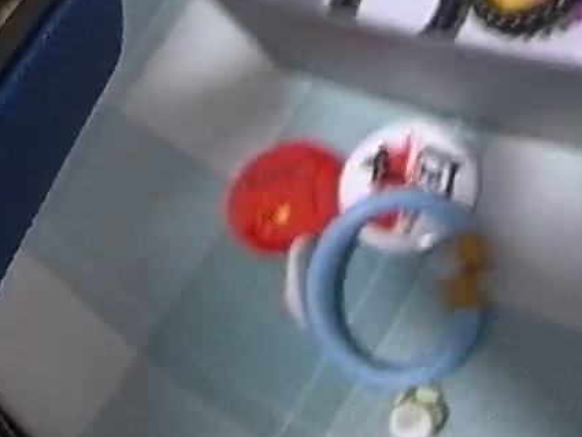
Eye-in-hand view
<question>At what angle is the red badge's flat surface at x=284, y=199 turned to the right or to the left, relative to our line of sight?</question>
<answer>left by 30°</answer>
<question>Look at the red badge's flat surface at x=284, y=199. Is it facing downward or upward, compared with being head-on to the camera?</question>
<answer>up</answer>
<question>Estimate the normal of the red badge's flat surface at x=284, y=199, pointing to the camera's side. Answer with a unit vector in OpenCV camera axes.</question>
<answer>(-0.46, -0.40, -0.79)</answer>
